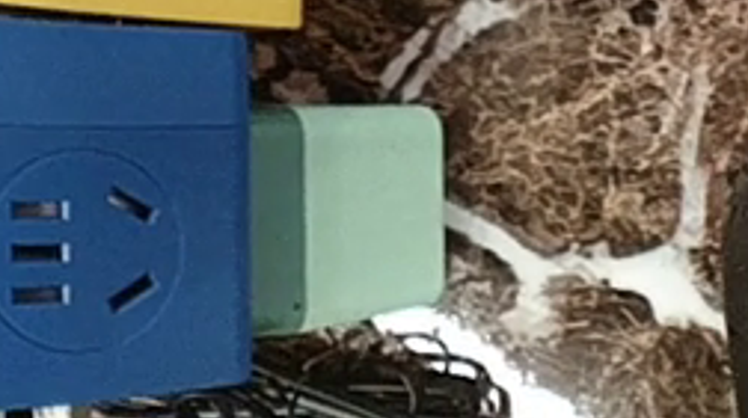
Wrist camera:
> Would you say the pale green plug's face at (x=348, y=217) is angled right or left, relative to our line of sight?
right
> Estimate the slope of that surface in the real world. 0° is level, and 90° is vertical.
51 deg
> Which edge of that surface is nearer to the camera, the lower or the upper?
the upper edge
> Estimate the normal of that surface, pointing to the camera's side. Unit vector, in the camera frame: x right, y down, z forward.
[0.58, 0.16, -0.80]
